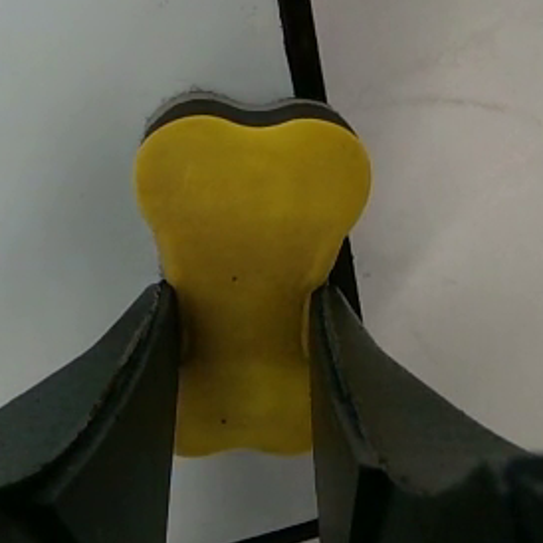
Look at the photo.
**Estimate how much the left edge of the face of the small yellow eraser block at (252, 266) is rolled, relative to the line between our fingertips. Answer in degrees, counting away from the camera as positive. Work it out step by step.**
Normal (right, down, forward): (-0.02, 0.46, -0.89)
Line between the fingertips: (1.00, 0.01, -0.02)
Result: 0

